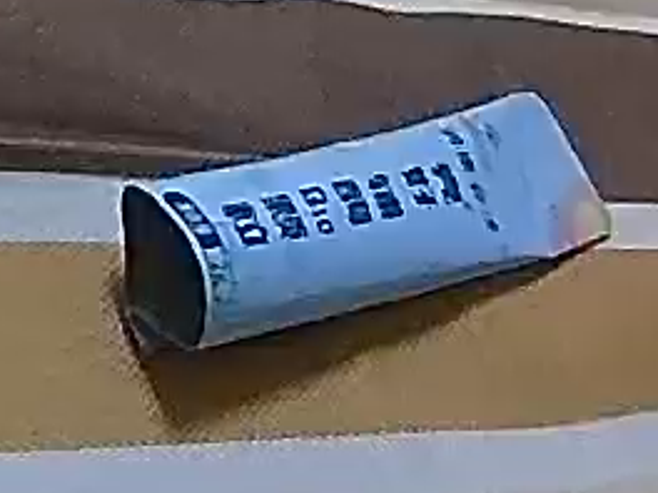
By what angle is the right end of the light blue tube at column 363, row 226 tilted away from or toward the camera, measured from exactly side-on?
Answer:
55 degrees away from the camera
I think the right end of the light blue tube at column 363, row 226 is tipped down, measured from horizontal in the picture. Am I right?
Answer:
no
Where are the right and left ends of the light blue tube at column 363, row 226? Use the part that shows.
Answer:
column 597, row 152 and column 123, row 291
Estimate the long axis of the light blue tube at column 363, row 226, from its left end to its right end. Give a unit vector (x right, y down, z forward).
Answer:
x=0.60, y=-0.15, z=0.79
